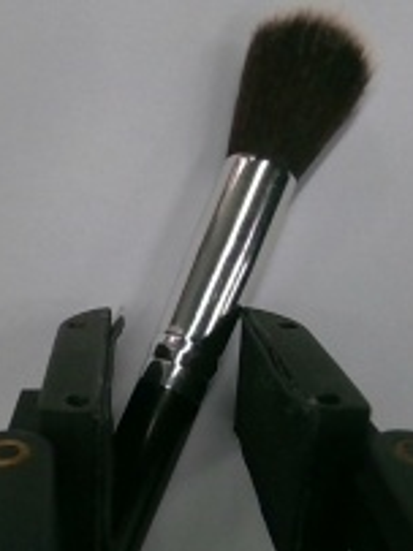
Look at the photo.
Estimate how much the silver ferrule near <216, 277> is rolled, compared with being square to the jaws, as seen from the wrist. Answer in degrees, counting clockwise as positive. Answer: 23
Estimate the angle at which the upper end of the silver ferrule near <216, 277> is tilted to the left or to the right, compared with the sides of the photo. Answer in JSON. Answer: {"direction": "right", "degrees": 21}
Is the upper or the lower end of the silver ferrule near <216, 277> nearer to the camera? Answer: lower
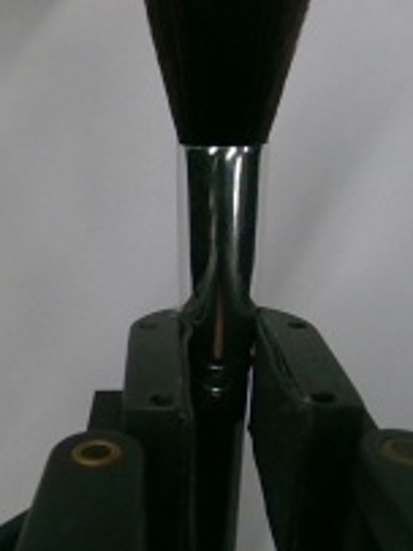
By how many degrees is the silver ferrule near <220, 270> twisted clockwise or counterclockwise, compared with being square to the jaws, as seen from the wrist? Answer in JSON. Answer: {"direction": "CCW", "degrees": 4}
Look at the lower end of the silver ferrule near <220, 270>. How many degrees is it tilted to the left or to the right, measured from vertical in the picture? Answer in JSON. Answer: {"direction": "right", "degrees": 1}
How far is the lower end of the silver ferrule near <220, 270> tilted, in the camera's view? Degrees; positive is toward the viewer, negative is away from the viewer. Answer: -25
